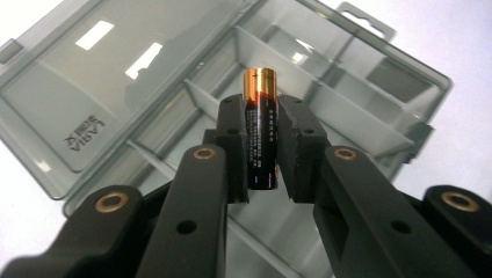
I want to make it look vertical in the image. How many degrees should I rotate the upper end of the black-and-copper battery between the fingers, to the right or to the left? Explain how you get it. Ends: upper (260, 68); lower (263, 189)
Result: Turn it 2 degrees to the right.
